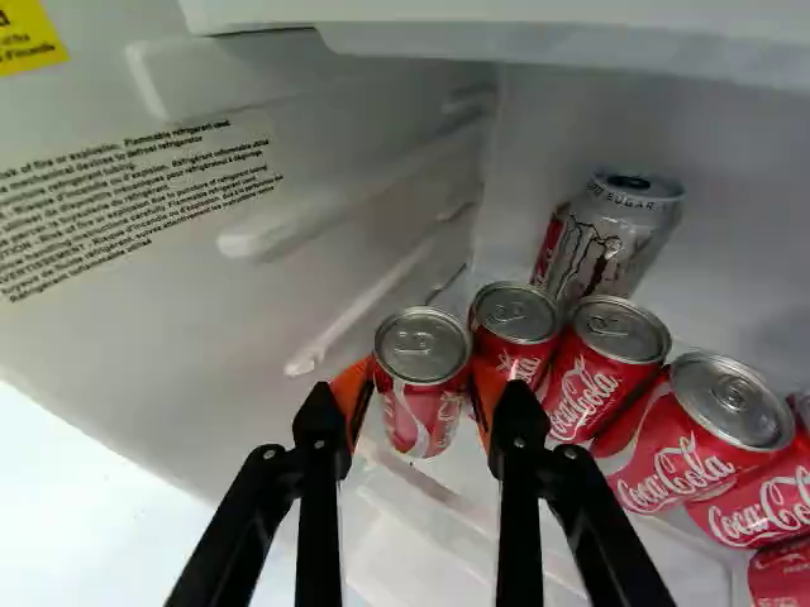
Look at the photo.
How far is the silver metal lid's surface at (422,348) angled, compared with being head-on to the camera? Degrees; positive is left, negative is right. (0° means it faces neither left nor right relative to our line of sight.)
-3
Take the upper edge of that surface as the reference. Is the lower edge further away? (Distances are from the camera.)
No
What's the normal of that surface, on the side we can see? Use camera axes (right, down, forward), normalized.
[0.01, -0.64, -0.76]
